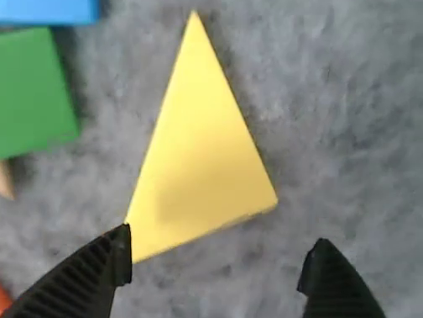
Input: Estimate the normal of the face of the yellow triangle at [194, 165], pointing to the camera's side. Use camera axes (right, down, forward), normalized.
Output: x=0.11, y=0.40, z=-0.91
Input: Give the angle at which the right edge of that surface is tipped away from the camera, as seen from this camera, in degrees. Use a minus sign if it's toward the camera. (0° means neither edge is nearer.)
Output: 5
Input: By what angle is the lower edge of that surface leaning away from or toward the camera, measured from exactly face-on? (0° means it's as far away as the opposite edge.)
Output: 25° away from the camera
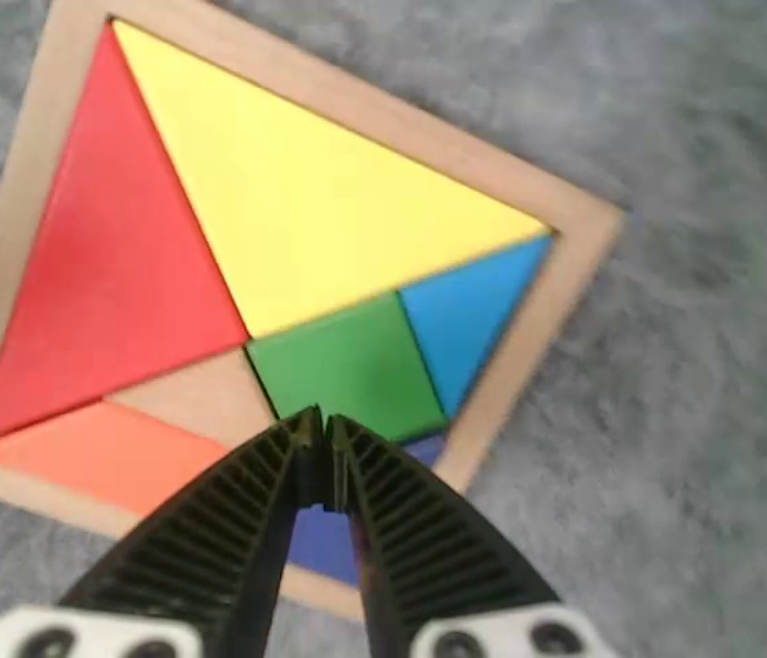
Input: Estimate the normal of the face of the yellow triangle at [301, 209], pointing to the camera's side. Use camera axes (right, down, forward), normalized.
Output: x=0.08, y=0.32, z=-0.95
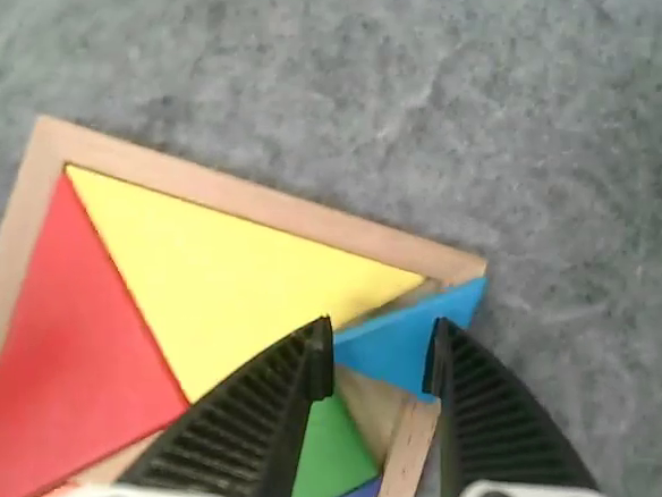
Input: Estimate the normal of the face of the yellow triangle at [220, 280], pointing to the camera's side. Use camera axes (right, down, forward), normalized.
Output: x=-0.01, y=0.01, z=-1.00
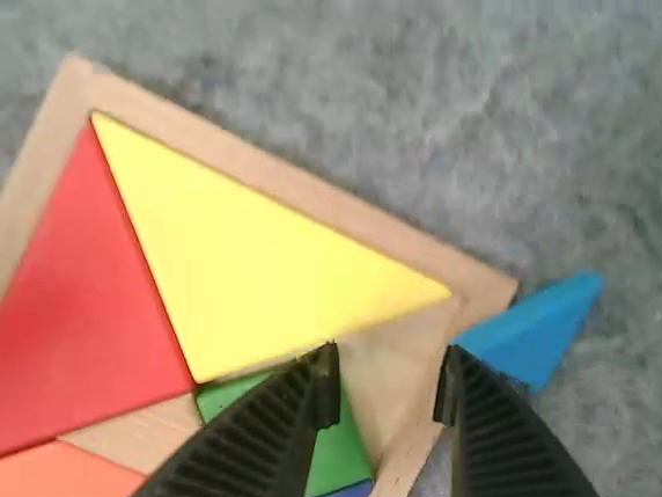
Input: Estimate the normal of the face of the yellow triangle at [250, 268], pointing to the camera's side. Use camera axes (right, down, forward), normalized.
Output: x=0.01, y=0.06, z=-1.00
